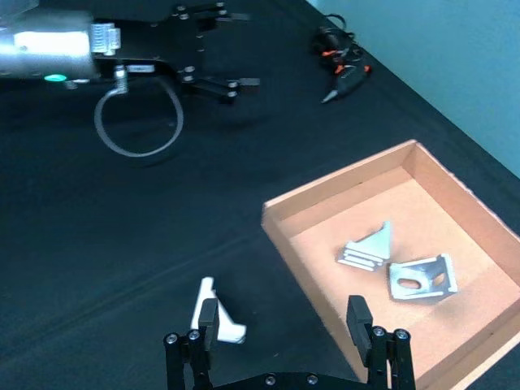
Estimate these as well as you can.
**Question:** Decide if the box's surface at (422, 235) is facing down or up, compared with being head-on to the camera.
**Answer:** up

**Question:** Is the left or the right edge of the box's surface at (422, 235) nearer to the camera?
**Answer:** the left edge

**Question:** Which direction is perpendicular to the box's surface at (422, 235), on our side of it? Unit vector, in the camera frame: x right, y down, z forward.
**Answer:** (0.10, -0.57, -0.82)

